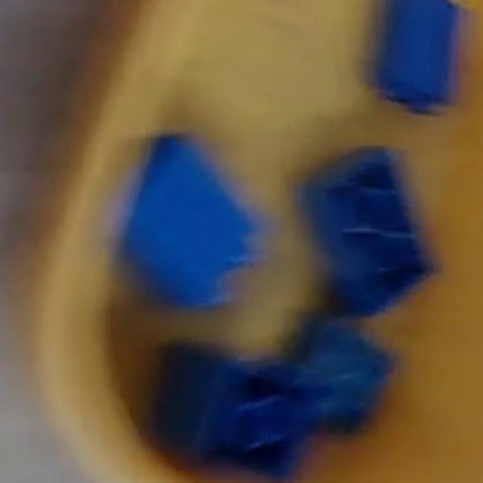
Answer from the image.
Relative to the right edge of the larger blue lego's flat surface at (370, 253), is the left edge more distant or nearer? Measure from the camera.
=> Nearer.
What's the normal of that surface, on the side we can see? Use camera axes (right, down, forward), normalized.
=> [0.30, 0.08, -0.95]
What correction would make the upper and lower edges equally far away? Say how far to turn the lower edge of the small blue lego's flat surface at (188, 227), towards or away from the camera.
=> 0 degrees.
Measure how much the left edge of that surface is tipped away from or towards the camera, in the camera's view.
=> Towards by 30 degrees.
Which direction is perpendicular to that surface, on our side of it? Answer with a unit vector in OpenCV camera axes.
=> [0.54, 0.01, -0.84]
